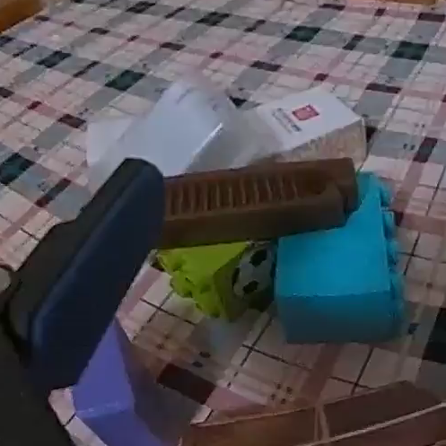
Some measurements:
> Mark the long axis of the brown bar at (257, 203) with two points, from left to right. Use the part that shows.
(156, 218) and (358, 185)
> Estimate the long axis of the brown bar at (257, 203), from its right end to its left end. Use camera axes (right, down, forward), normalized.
x=-0.98, y=0.17, z=0.09
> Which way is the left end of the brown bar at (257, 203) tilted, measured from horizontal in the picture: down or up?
down
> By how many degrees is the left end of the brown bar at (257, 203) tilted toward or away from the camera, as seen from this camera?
away by 1°
